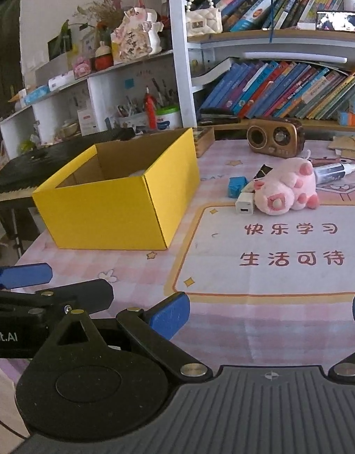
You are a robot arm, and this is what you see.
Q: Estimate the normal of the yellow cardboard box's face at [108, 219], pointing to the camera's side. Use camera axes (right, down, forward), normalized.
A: x=-0.28, y=0.60, z=-0.75
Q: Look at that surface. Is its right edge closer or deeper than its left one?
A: Closer.
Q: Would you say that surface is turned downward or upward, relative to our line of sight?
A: Down.
